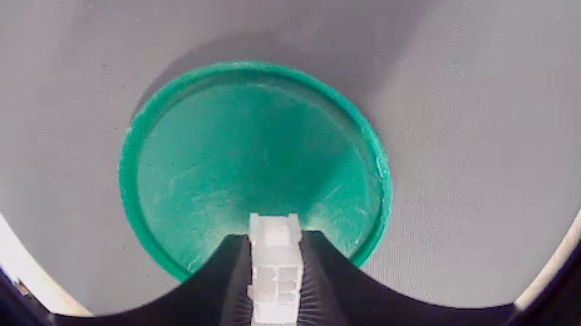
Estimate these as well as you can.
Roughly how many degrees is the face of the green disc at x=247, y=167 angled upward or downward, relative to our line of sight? downward by 13 deg
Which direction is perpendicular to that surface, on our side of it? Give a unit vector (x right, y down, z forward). [0.00, 0.22, -0.98]
